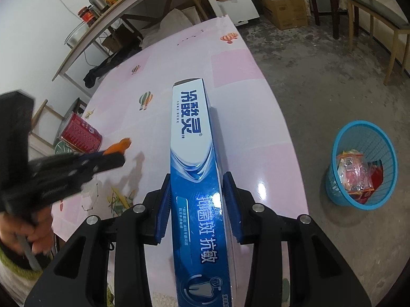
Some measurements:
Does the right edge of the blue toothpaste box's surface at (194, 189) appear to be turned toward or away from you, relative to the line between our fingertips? Toward.
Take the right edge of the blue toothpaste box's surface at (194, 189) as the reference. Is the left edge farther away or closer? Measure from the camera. Farther away.
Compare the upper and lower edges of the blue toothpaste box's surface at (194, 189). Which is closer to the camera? Lower.
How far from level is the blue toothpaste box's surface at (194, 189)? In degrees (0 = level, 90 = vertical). 13°.
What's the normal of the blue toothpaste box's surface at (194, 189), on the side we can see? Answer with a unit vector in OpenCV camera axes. (-0.20, -0.47, -0.86)
